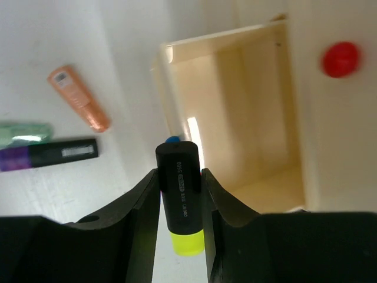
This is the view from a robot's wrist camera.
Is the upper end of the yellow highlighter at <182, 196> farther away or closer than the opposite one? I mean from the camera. Closer
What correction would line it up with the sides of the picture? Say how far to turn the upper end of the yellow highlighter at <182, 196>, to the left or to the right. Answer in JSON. {"turn": "right", "degrees": 5}
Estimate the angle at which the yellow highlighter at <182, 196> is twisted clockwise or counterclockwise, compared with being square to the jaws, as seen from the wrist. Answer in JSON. {"direction": "CCW", "degrees": 4}
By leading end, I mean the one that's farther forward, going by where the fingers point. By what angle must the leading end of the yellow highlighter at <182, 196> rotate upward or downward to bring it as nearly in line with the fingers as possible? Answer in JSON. {"turn": "down", "degrees": 59}
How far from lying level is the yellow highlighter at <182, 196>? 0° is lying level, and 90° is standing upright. 8 degrees
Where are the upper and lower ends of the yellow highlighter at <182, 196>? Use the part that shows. <177, 141> and <187, 256>
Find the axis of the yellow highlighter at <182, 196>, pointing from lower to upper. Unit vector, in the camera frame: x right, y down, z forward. [-0.07, -0.95, -0.32]
